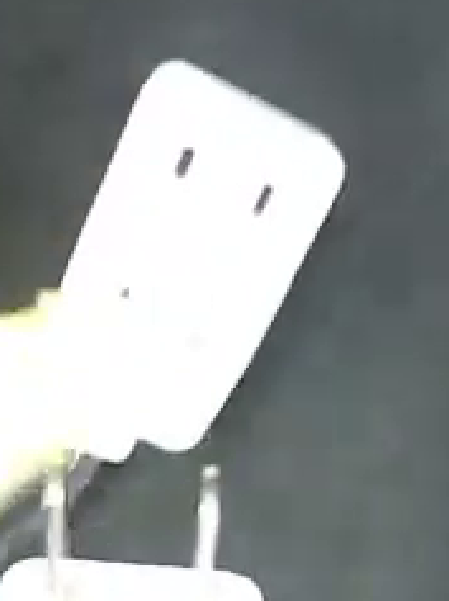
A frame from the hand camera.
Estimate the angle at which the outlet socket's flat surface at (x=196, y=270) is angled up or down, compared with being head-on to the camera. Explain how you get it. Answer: Normal (right, down, forward): x=0.02, y=0.24, z=-0.97
Result: Down by 12°
